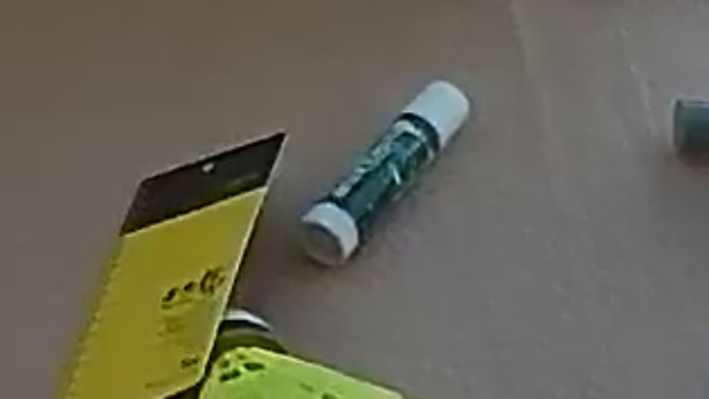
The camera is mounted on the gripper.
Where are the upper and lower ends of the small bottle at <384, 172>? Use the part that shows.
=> <461, 89> and <307, 256>
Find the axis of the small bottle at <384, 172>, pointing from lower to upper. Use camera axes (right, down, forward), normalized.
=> [0.53, -0.57, 0.62]
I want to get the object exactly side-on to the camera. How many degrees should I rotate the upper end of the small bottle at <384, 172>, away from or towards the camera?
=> turn it towards the camera by 41°
